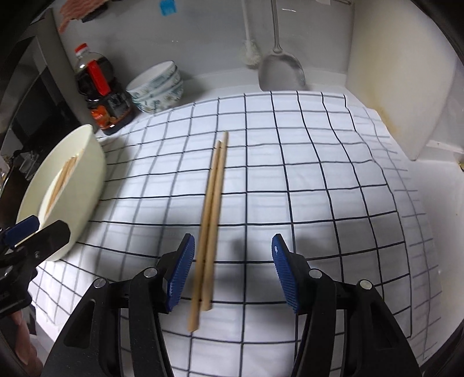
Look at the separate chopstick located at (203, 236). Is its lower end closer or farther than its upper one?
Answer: closer
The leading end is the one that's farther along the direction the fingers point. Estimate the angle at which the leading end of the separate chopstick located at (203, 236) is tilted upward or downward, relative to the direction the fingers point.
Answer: upward by 43 deg
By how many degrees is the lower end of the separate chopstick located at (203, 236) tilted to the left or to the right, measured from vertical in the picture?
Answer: to the left by 7 deg
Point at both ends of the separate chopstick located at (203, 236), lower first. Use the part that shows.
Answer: (193, 332) and (218, 140)
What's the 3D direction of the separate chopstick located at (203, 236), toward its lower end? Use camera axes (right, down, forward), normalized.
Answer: [-0.06, 0.82, -0.57]
